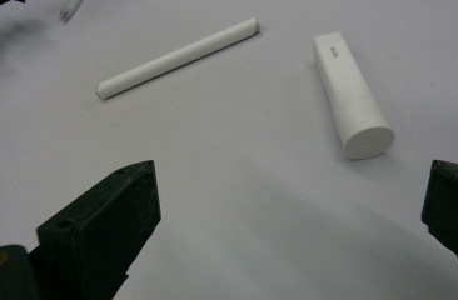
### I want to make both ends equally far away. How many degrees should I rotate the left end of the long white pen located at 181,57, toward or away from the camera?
Turn it toward the camera by 6°

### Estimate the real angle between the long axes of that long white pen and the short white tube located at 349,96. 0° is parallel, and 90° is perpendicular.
75°

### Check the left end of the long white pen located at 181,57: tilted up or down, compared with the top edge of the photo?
Down

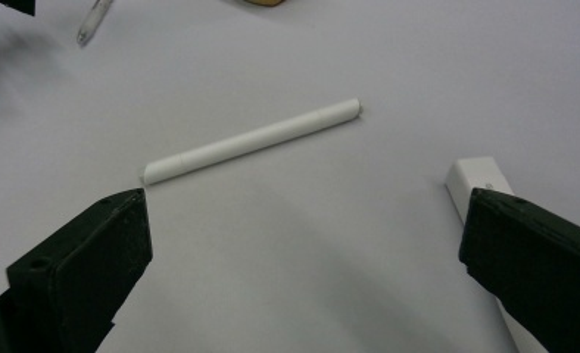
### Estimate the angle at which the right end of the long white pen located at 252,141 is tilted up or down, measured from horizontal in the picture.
Up by 18°

